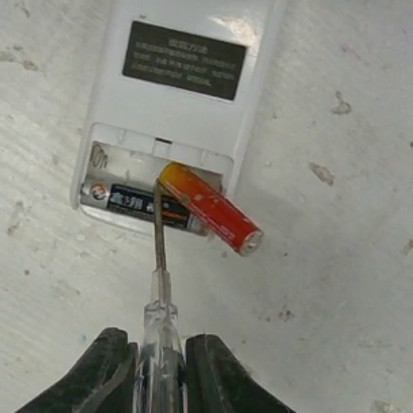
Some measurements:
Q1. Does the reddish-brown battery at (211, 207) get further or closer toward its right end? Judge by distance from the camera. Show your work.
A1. Ends: right (255, 248); left (165, 167)
Axis, left to right (right, down, forward): (0.60, 0.54, -0.59)
Result: closer

